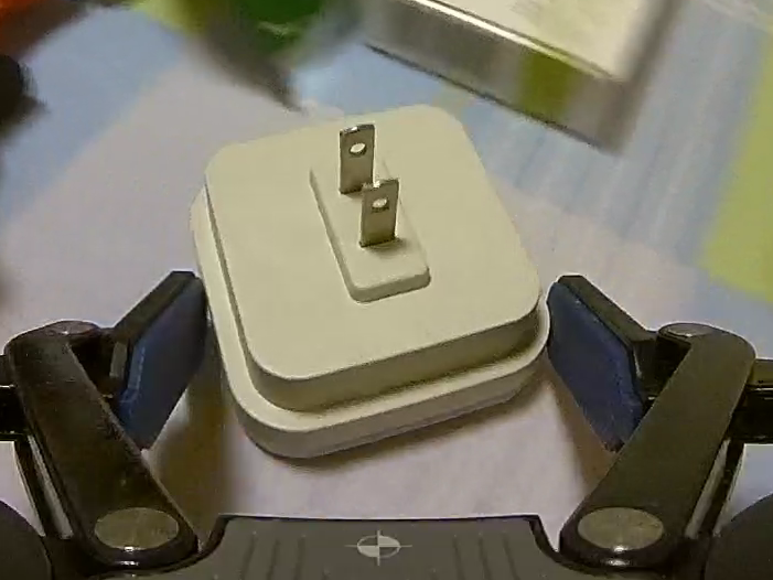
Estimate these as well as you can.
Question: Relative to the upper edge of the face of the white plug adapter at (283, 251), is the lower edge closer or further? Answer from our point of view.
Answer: Closer

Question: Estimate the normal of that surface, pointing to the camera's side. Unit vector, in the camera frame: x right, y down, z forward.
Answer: [0.03, -0.50, -0.87]

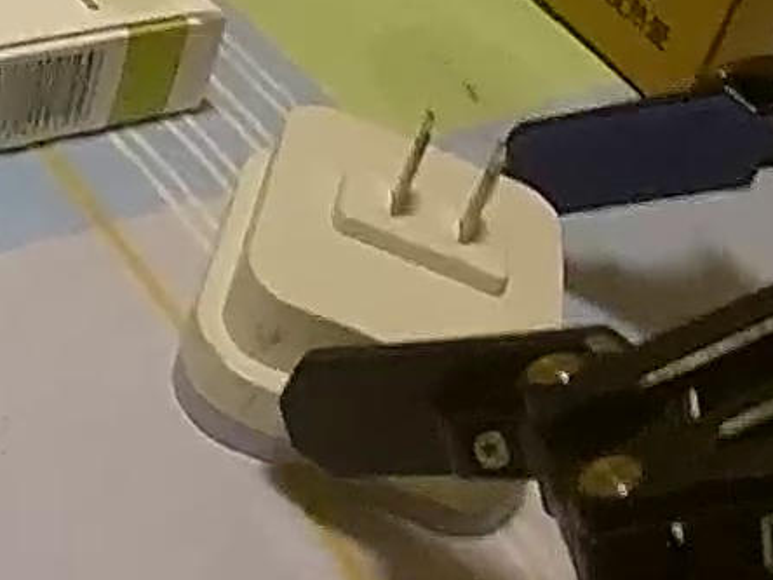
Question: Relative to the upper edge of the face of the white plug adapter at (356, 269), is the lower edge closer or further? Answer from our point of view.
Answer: Closer

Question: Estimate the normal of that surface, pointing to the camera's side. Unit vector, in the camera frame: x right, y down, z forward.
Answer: [0.31, -0.66, -0.68]

